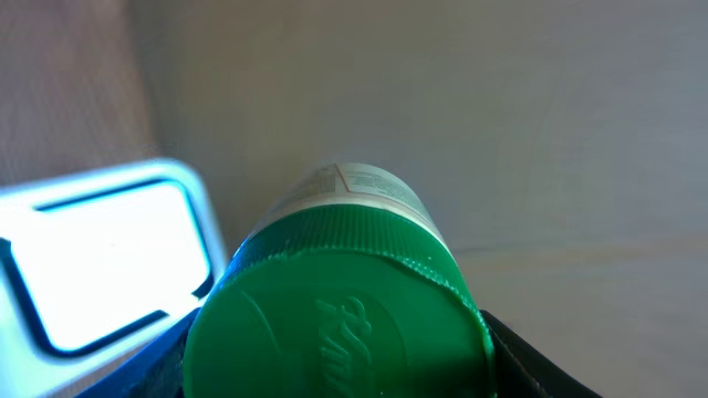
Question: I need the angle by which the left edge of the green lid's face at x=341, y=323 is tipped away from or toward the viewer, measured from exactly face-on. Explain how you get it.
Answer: Normal (right, down, forward): x=0.05, y=0.15, z=-0.99
Result: Toward by 1°

